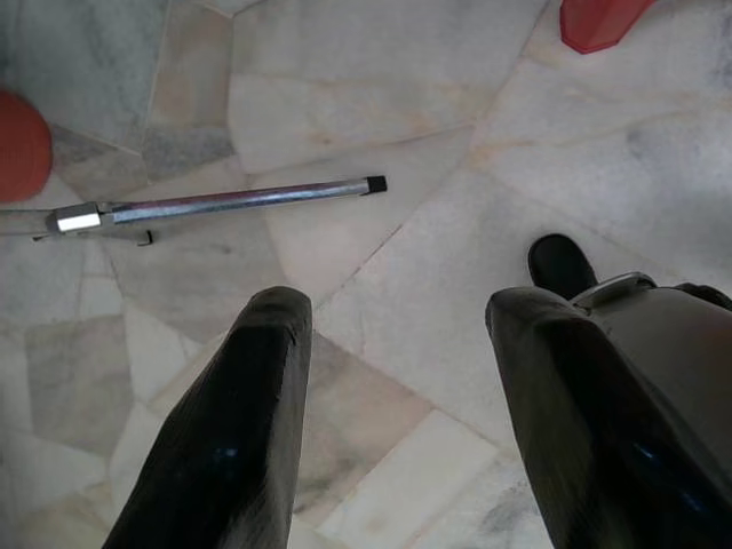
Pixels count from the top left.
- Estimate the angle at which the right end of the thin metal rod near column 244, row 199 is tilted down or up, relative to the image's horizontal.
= 6° up.
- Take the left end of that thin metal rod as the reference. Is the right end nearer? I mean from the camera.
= No.
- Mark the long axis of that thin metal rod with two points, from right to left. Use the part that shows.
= column 369, row 186 and column 103, row 215
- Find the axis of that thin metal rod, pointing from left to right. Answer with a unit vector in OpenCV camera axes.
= x=0.79, y=-0.20, z=0.58
